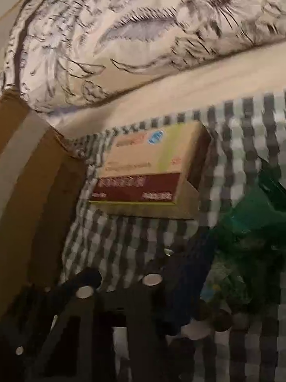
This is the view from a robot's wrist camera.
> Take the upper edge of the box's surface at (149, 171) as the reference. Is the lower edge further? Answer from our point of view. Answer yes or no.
No.
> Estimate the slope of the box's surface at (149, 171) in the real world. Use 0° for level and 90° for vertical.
2°.
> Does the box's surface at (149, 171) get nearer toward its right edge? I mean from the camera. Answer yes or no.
Yes.
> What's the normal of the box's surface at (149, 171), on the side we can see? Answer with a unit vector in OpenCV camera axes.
x=-0.62, y=-0.46, z=-0.63
